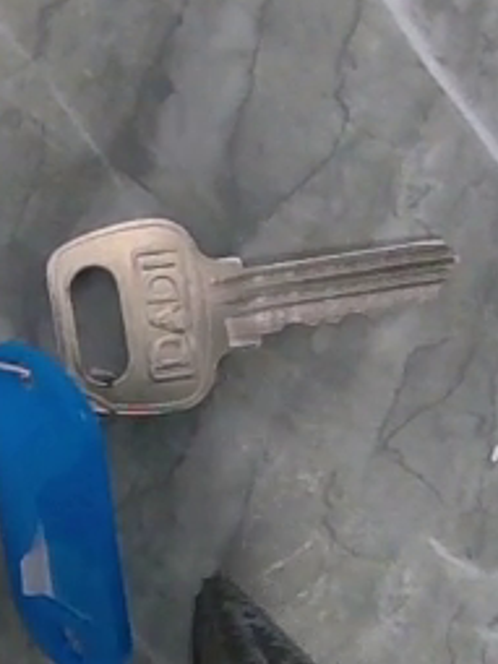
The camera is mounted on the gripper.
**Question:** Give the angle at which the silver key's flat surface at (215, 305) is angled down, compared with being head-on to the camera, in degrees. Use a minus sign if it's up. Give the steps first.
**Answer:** Normal (right, down, forward): (0.21, -0.01, -0.98)
Result: -2

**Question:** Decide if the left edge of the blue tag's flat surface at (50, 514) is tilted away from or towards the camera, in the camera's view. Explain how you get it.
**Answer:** Normal (right, down, forward): (-0.61, 0.34, -0.71)
Result: away

